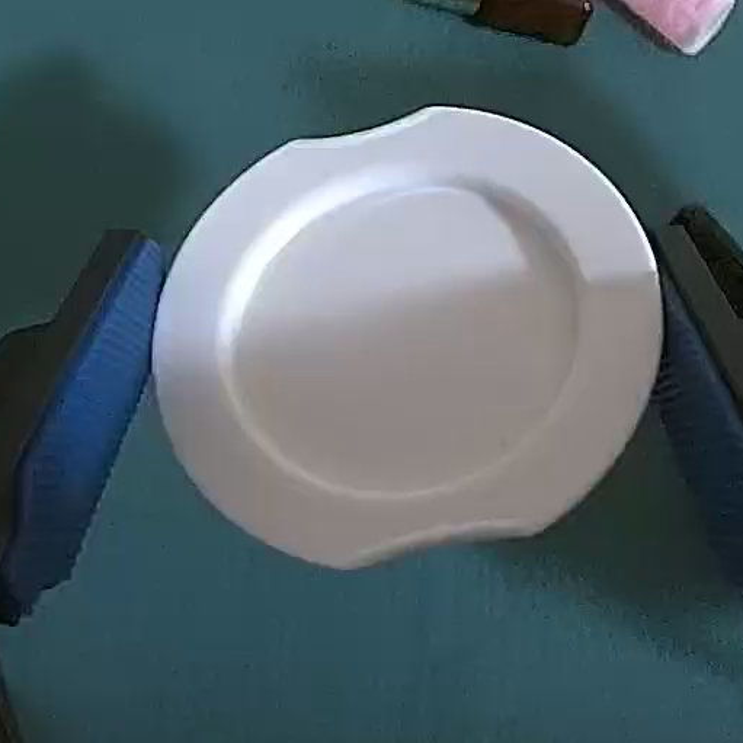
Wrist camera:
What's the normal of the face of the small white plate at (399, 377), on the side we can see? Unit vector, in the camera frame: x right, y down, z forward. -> x=-0.19, y=-0.25, z=-0.95
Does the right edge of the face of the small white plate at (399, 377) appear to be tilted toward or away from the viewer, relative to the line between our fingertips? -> toward
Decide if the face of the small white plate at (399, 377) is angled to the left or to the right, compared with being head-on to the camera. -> left
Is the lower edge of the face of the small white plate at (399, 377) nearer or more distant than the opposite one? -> nearer
